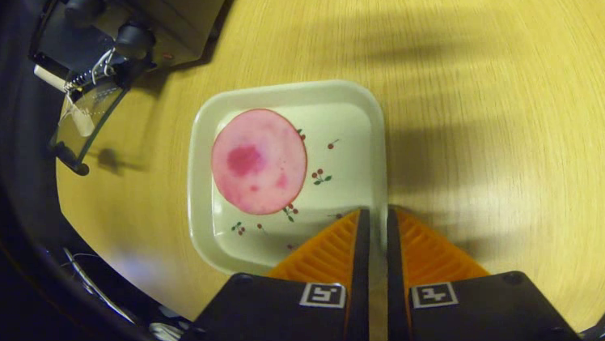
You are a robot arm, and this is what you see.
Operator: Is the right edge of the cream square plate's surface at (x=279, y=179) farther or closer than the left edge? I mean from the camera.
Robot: Closer
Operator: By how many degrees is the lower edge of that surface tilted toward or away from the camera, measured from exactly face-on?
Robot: 1 deg toward the camera
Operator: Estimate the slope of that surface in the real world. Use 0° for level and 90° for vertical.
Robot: 2 deg
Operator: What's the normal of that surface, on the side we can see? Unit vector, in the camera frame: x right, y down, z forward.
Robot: x=-0.41, y=-0.04, z=-0.91
